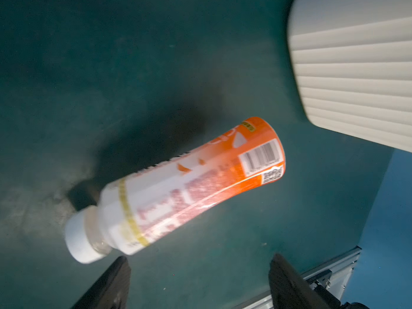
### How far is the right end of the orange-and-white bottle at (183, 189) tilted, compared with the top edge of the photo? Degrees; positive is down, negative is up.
-27

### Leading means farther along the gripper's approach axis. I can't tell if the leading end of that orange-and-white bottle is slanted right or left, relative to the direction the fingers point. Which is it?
right

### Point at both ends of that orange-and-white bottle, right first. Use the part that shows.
(279, 140) and (67, 249)

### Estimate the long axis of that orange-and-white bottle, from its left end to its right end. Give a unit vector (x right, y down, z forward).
x=0.90, y=-0.42, z=0.11

